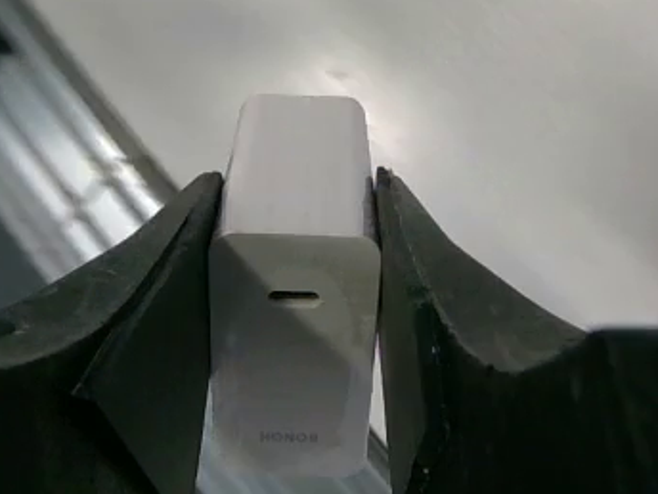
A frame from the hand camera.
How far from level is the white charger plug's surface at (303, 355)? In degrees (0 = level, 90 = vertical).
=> 29 deg
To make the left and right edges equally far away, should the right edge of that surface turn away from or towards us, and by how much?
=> turn it 2 deg away from us
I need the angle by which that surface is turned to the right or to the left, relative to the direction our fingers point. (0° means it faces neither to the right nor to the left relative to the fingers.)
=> 0 deg
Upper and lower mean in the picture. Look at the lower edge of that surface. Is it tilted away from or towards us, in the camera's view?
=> away
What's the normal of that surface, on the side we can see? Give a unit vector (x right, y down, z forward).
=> [0.00, 0.53, -0.85]
